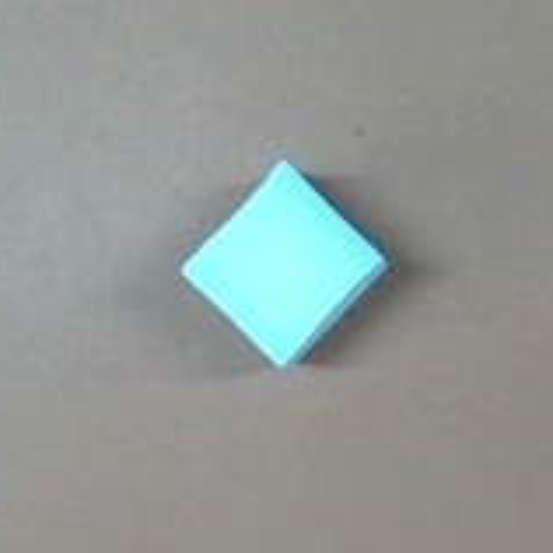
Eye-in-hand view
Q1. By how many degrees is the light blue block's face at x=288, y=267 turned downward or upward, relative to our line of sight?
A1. up by 3°

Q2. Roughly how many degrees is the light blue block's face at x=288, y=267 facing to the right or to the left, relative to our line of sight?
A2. left by 3°

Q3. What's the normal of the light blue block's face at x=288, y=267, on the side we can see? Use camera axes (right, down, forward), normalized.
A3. (-0.07, -0.05, -1.00)

